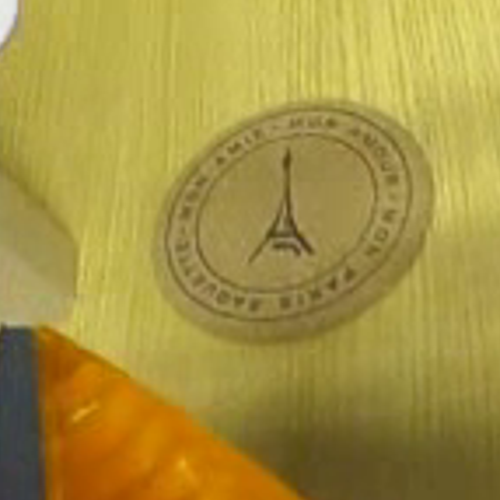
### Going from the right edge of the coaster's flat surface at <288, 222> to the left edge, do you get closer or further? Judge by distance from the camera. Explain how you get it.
Normal (right, down, forward): [-0.39, -0.39, -0.83]
Result: further

